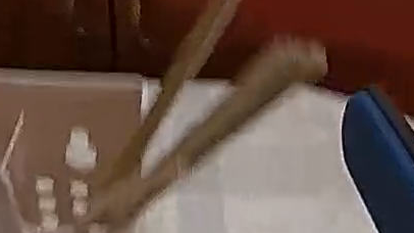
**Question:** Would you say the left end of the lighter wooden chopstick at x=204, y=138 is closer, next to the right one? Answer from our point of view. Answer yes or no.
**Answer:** No

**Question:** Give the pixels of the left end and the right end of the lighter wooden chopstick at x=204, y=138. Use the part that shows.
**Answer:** x=89, y=232 and x=314, y=38

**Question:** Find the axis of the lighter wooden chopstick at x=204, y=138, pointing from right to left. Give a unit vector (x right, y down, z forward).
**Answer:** x=-0.48, y=0.45, z=0.76

